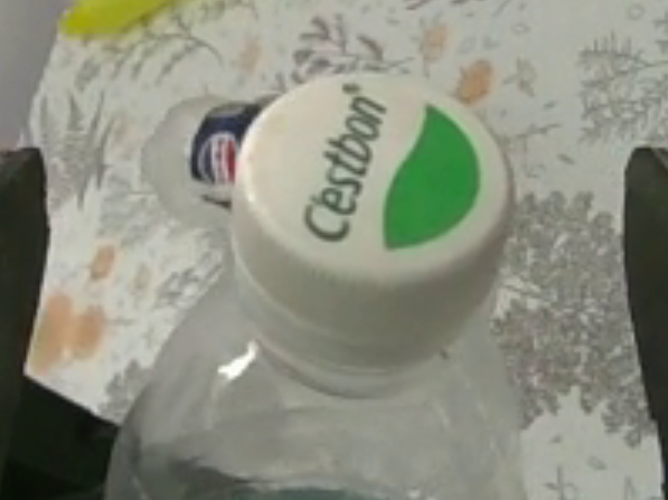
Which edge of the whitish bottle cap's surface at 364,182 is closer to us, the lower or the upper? The lower edge.
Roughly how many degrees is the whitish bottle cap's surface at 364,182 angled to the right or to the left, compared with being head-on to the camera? To the right by 3°.
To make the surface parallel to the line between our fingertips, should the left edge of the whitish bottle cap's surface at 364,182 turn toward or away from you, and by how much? Turn it away from me by 2°.
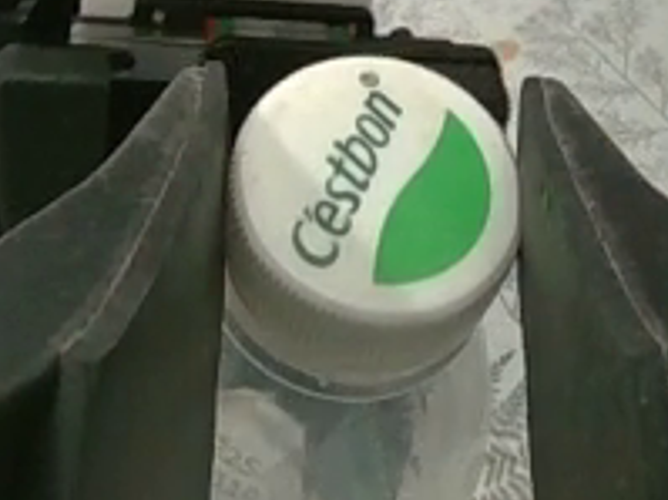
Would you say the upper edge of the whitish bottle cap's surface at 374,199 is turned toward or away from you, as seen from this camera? Away from me.
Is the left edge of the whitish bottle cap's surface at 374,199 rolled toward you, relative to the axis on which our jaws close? Yep.
